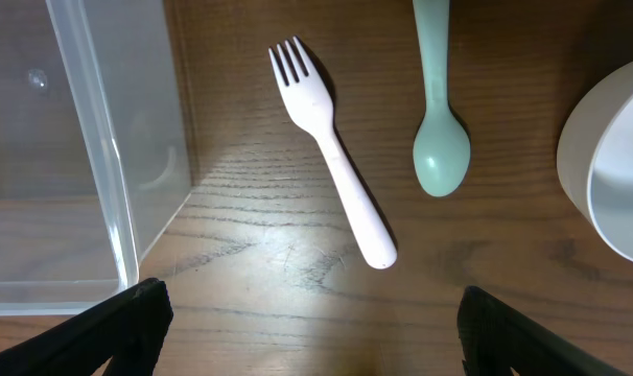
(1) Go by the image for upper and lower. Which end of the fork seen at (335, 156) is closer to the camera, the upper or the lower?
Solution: upper
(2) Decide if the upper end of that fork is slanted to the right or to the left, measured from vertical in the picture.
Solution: left
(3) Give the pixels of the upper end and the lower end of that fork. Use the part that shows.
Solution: (282, 42) and (386, 267)
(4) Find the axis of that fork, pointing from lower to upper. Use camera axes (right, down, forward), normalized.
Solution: x=-0.42, y=-0.84, z=-0.34
